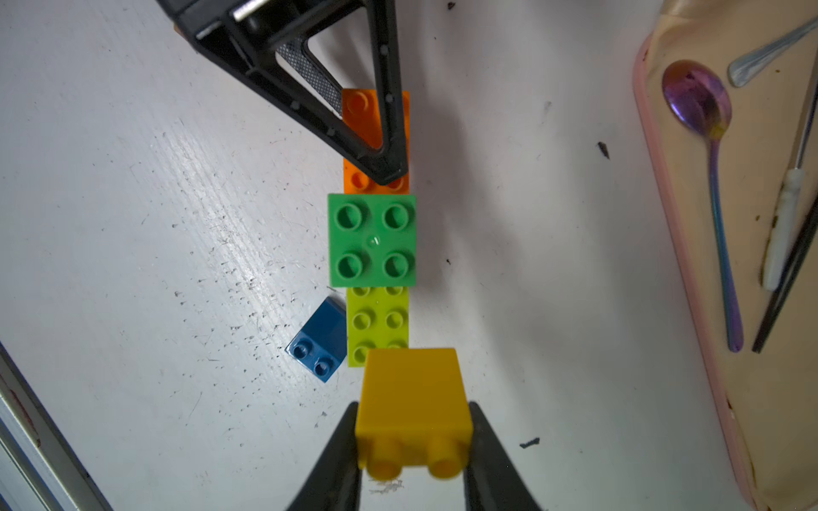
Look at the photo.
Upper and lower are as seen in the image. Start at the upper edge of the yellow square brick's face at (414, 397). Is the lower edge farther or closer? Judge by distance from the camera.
closer
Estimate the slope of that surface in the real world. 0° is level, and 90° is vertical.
78°
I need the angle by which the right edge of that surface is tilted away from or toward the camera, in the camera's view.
3° away
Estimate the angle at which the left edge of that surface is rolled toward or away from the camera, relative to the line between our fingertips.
1° toward
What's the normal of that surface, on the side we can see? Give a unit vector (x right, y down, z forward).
x=0.03, y=-0.94, z=-0.33
